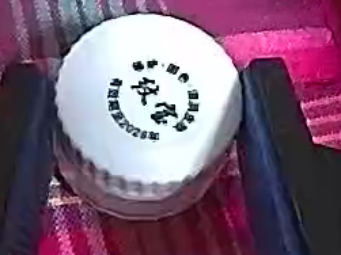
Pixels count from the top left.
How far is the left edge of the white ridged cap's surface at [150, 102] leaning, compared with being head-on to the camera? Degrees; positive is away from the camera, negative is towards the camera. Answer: -6
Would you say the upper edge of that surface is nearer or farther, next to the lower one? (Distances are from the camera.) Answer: Farther.
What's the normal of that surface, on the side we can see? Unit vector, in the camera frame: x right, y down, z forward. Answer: x=0.12, y=-0.37, z=-0.92
